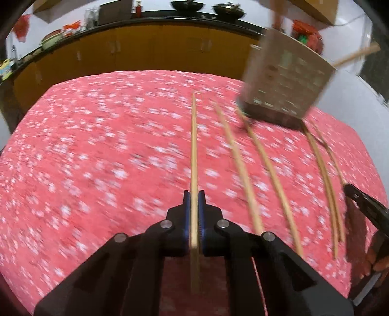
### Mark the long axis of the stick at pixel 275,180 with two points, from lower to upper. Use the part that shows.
301,258 and 235,107

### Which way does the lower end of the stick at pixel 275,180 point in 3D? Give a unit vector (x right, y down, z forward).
(0.18, 0.80, -0.57)

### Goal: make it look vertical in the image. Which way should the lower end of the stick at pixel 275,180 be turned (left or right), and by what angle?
Turn it 24° left

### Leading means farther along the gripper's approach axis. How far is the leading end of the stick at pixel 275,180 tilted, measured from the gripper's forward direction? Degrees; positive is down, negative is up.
-39

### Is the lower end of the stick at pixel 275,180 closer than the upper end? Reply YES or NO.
YES

